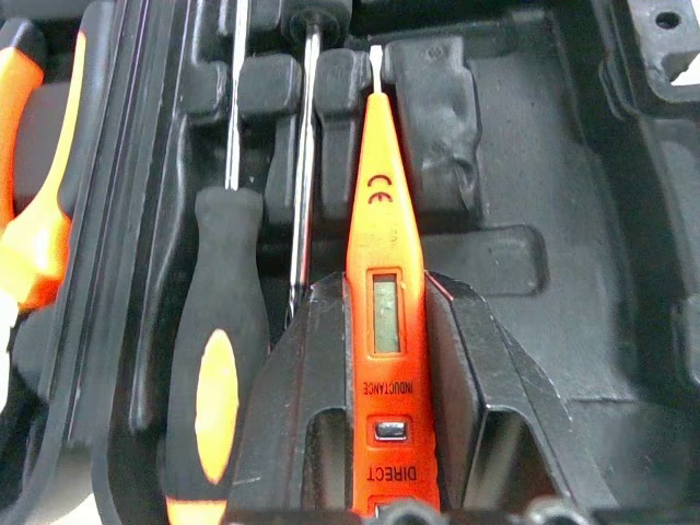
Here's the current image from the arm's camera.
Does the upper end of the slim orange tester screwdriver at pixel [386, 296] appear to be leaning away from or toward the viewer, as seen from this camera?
away from the viewer
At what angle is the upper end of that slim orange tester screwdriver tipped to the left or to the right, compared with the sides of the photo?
to the left by 2 deg
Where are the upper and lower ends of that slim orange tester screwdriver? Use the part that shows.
[377, 92] and [395, 515]
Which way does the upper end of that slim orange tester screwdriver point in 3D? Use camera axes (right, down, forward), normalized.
(-0.01, -0.93, 0.36)
